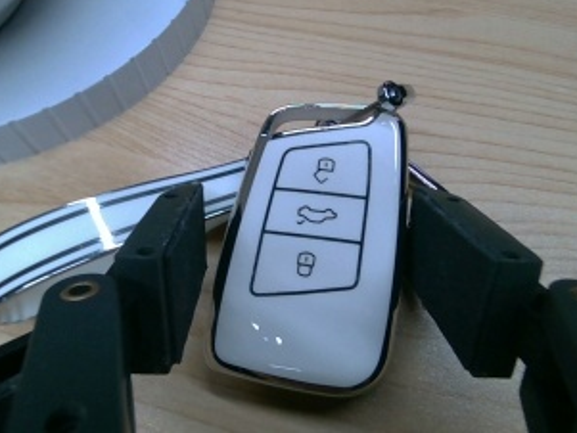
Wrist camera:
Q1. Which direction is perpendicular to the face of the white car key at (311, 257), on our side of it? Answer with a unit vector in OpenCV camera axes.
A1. (-0.05, -0.20, -0.98)

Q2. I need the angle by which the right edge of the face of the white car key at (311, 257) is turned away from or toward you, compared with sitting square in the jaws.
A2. 6 degrees toward

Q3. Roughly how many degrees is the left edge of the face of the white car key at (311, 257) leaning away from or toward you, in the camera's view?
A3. 0 degrees

